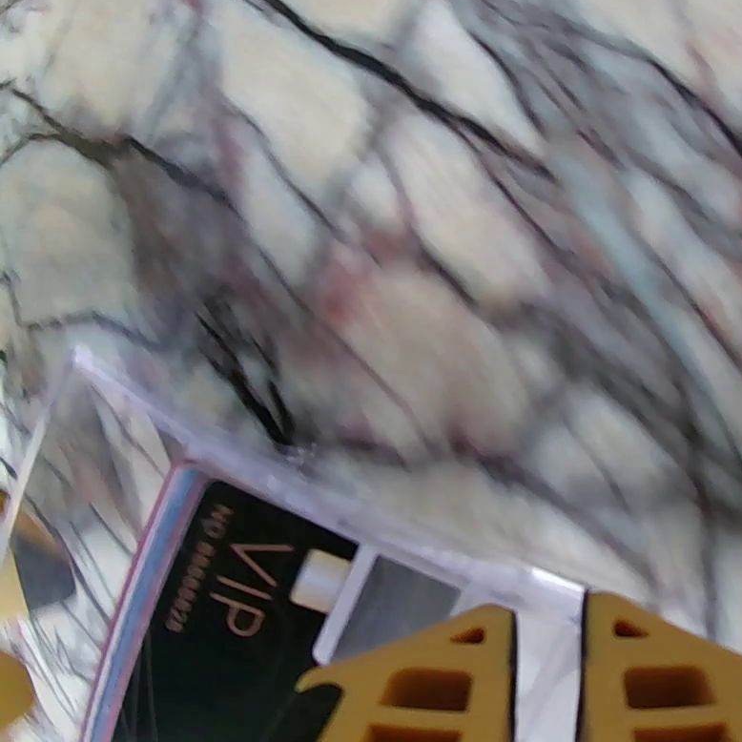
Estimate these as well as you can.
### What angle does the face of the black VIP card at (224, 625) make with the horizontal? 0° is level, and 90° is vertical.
5°

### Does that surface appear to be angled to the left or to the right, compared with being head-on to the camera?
Left

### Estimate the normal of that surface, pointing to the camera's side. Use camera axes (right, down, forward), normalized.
(-0.37, -0.06, -0.93)

